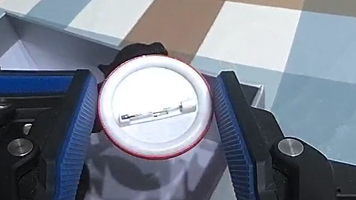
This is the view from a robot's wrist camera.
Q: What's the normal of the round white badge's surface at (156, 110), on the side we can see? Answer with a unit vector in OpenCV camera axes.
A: (0.03, -0.43, -0.90)
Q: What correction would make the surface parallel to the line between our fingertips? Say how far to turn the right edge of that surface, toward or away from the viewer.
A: turn it away from the viewer by 1°
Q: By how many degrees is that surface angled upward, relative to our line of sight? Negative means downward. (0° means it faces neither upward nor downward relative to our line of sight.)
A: 24
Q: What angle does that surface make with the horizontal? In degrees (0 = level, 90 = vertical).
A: 16°
